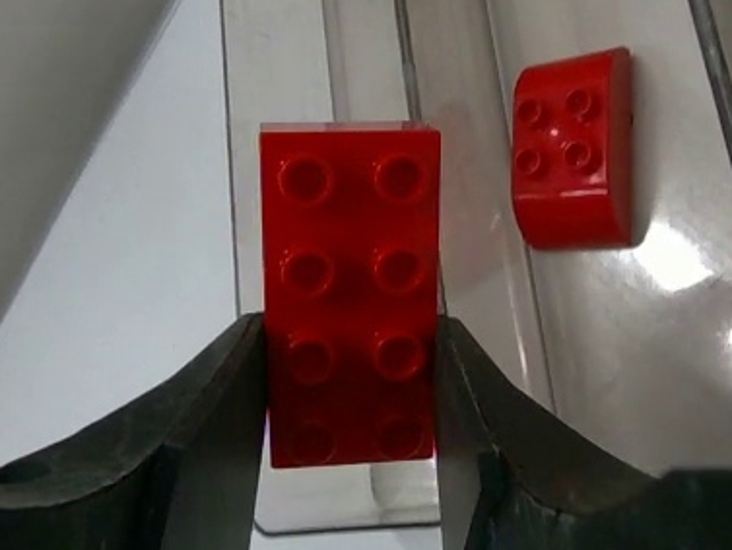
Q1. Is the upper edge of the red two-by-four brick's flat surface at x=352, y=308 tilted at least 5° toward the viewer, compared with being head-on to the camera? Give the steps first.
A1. Normal (right, down, forward): (0.04, 0.22, -0.98)
Result: yep

